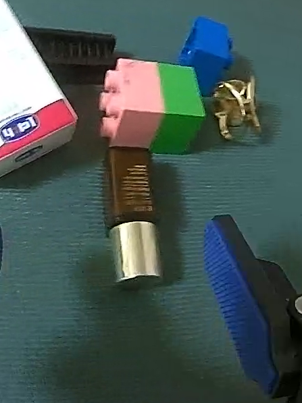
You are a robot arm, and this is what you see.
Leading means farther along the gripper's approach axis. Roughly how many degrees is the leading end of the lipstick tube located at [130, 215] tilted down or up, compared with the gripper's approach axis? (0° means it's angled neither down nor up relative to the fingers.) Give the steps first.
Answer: Ends: upper [122, 145]; lower [139, 285]
Axis, lower to upper (right, down, forward): x=-0.14, y=-0.93, z=0.35
Fingers: x=-0.12, y=-0.45, z=0.88
Result: Up by 42 deg
